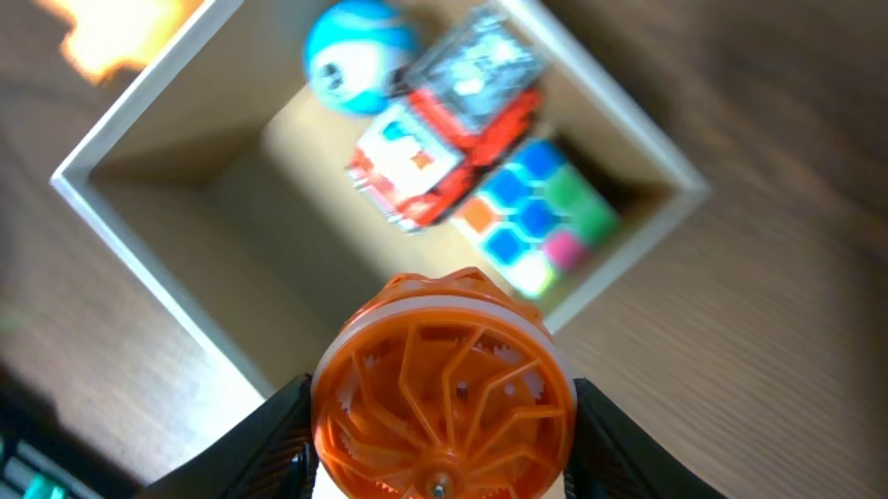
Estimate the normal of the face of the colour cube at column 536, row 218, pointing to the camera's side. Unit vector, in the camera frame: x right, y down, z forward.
[-0.06, 0.05, -1.00]
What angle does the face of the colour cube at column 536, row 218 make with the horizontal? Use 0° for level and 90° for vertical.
2 degrees.
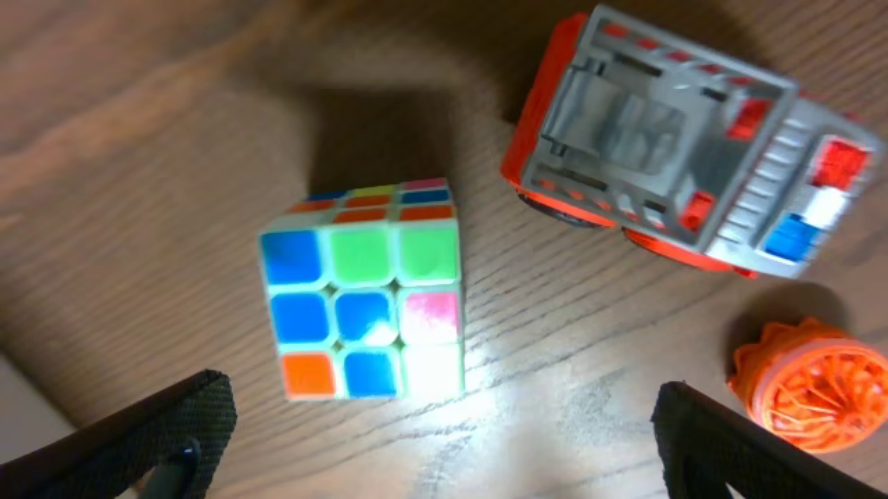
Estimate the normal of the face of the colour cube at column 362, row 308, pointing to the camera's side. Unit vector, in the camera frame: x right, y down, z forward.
[0.00, 0.30, -0.95]
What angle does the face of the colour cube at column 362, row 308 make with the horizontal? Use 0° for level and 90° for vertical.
1 degree.
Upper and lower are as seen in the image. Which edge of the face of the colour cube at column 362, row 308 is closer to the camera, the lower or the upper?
Upper.
